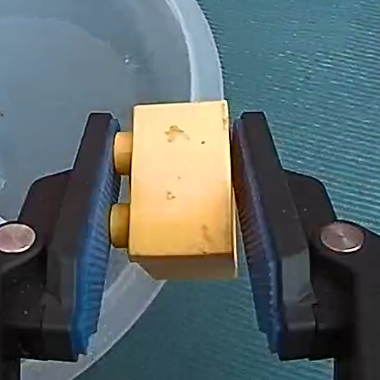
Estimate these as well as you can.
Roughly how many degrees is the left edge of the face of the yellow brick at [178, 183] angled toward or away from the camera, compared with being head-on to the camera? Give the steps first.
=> Normal (right, down, forward): (-0.07, -0.39, -0.92)
Result: Away by 6 deg
